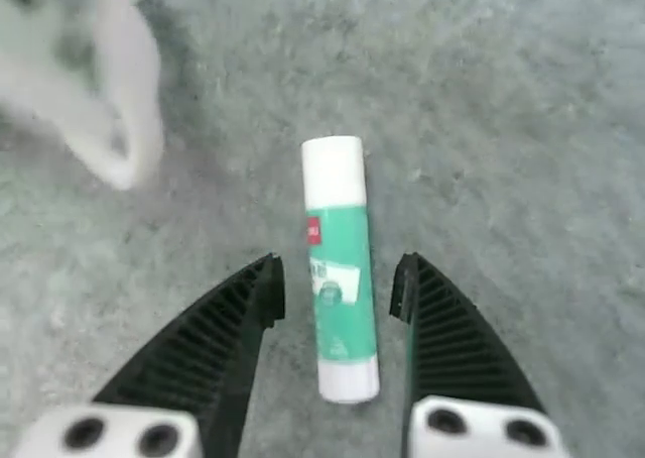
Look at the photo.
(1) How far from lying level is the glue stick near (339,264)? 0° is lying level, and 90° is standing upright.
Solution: 2°.
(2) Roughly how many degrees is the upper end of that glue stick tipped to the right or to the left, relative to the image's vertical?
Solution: Left by 6°.
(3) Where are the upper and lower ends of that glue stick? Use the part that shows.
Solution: (326,136) and (354,403)
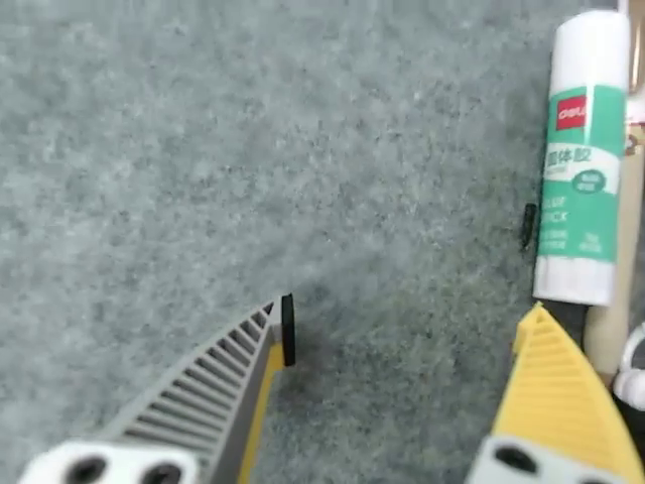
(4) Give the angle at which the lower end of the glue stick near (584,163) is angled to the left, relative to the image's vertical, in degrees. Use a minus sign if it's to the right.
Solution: 4
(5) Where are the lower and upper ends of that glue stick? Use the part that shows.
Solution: (573,303) and (593,10)
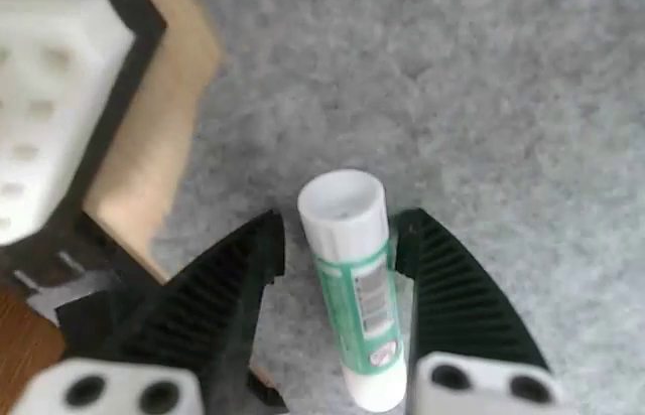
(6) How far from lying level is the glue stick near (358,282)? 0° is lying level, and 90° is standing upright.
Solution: 3°.
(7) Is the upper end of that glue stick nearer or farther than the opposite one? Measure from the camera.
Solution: Nearer.
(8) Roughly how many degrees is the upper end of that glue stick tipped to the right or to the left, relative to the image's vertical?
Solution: Left by 10°.
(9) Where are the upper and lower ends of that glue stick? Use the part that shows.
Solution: (338,170) and (381,411)
